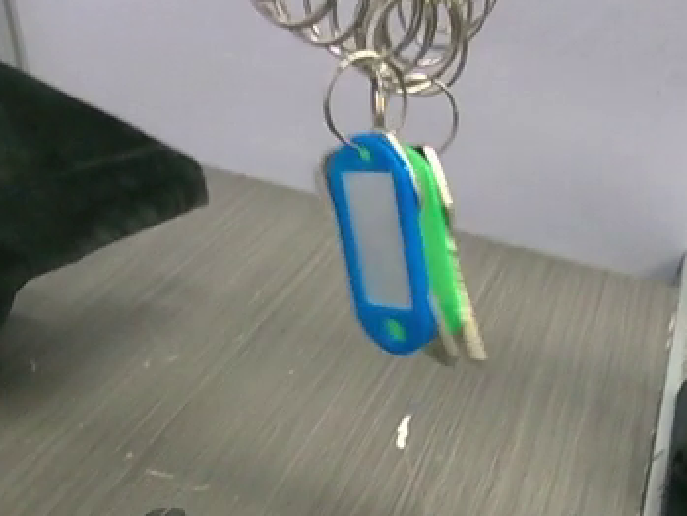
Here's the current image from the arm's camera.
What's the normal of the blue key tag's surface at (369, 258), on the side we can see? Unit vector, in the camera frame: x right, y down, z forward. x=-0.44, y=0.28, z=-0.86
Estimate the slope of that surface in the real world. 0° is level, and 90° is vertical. 81°
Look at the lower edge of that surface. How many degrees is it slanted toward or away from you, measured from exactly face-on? 18° away from me
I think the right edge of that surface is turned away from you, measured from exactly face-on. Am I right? no
